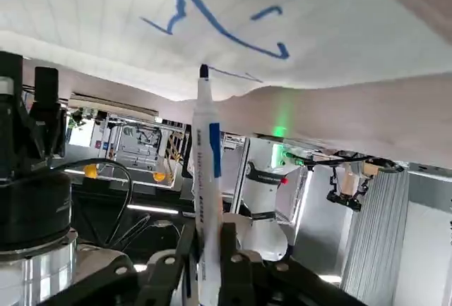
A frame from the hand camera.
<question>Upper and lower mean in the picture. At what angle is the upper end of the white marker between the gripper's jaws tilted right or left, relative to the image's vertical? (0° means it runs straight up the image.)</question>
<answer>2 degrees left</answer>
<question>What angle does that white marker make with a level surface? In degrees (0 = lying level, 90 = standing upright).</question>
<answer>75 degrees</answer>
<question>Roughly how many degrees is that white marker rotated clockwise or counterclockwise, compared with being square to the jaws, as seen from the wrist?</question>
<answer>1 degree counterclockwise</answer>
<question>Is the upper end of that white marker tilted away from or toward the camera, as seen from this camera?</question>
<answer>Toward</answer>
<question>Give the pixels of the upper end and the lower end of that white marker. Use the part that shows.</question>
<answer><202, 64> and <212, 305></answer>
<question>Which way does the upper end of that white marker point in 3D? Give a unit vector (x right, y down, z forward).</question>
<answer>(-0.03, -0.98, -0.21)</answer>
